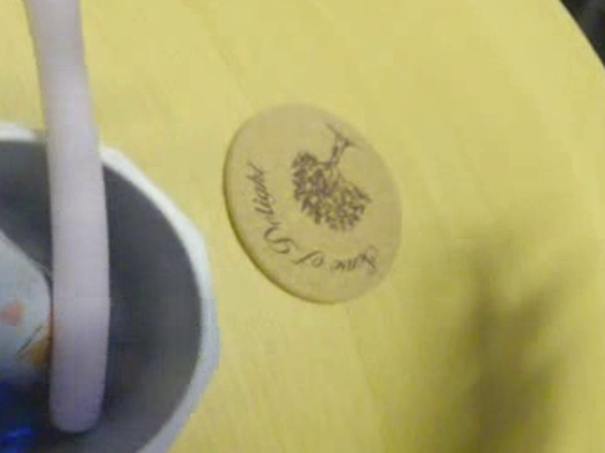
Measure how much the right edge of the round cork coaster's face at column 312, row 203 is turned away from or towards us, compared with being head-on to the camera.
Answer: 35° away
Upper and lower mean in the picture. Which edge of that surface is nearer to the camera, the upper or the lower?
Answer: Lower
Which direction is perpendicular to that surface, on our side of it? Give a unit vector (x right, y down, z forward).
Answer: x=0.53, y=-0.29, z=-0.80
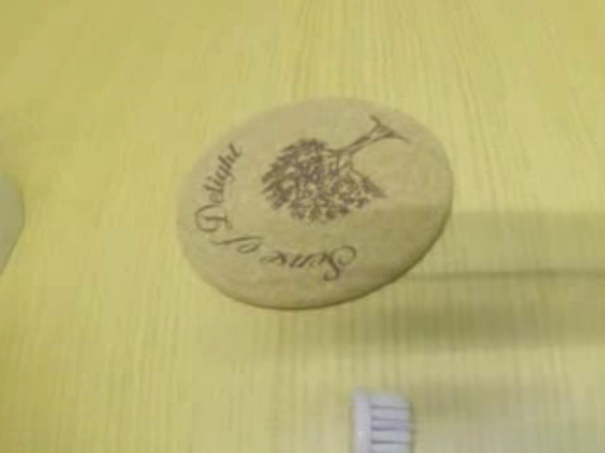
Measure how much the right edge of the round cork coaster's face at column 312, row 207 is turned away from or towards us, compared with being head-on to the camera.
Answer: 14° towards
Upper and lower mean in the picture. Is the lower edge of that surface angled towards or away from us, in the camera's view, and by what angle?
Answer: 36° towards
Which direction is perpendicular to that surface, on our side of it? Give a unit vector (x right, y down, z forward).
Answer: x=-0.21, y=-0.55, z=-0.81
